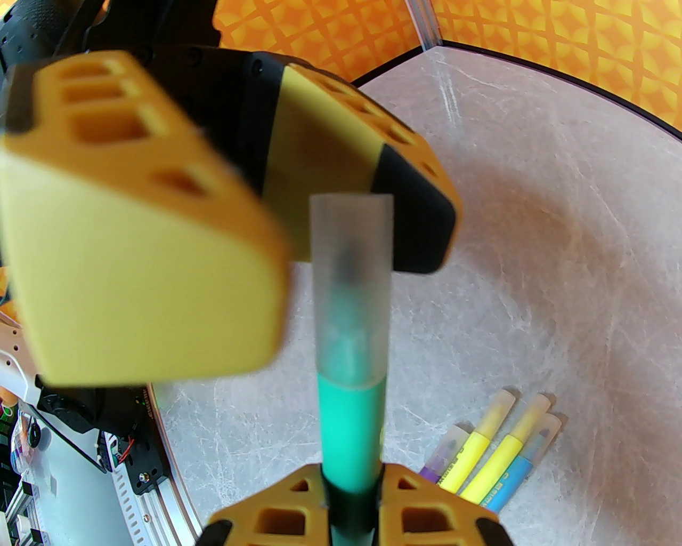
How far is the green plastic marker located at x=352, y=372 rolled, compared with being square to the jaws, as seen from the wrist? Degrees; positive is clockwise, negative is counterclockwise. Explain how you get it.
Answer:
Ends: upper x=352, y=193; lower x=351, y=545
Axis, lower to upper (right, down, forward): (-0.01, -0.97, -0.24)
Fingers: (0.01, -0.40, 0.91)
Result: 0
